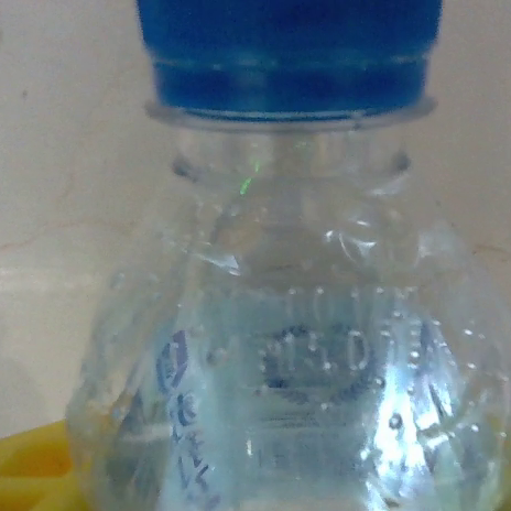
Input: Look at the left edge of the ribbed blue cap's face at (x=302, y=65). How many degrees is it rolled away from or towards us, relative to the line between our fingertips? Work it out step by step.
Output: Normal (right, down, forward): (-0.02, 0.44, -0.90)
Line between the fingertips: (1.00, 0.00, -0.09)
Result: 3° towards
